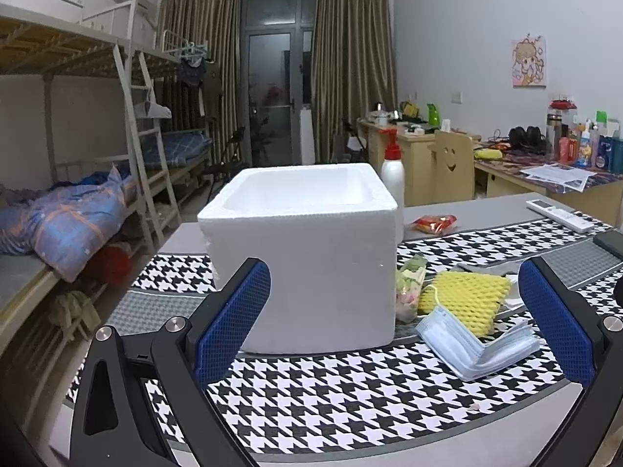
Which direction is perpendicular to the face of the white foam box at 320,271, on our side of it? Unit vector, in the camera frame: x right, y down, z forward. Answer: (-0.03, 0.42, -0.91)
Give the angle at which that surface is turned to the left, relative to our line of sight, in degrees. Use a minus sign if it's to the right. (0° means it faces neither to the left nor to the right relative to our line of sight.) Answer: 0
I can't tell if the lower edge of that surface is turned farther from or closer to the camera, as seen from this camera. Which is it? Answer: farther
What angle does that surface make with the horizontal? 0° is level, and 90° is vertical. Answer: 90 degrees
